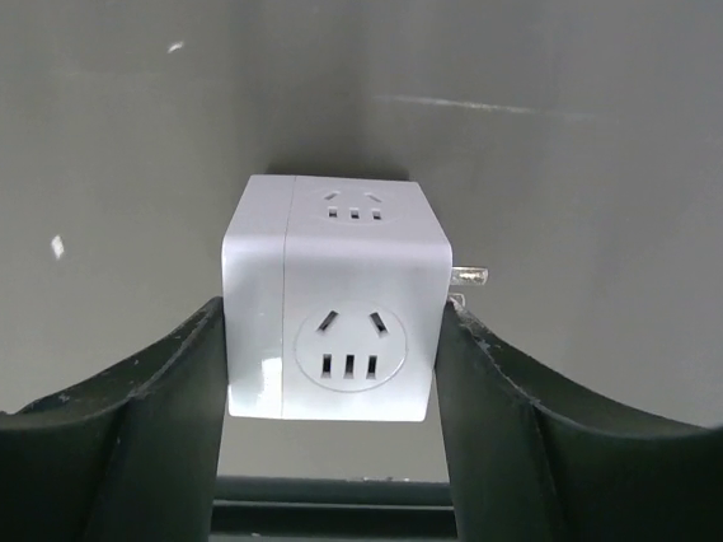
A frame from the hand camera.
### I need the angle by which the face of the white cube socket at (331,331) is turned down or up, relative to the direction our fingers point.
32 degrees up

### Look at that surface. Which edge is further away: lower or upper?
the lower edge

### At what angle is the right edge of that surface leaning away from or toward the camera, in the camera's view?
2 degrees away from the camera

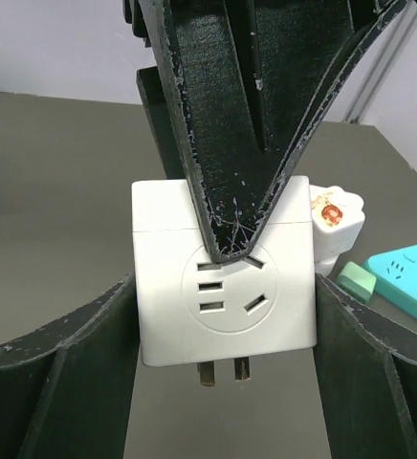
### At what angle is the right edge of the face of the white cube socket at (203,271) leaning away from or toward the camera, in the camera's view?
4 degrees away from the camera

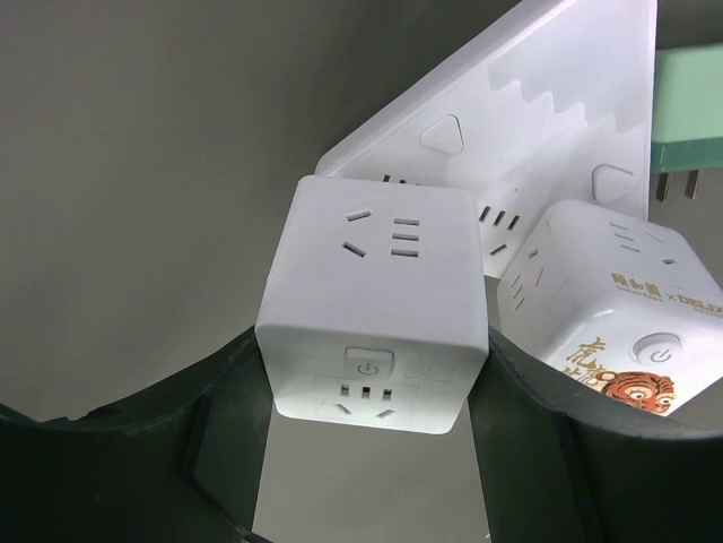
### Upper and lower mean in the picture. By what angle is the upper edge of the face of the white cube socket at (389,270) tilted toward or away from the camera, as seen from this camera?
42 degrees away from the camera

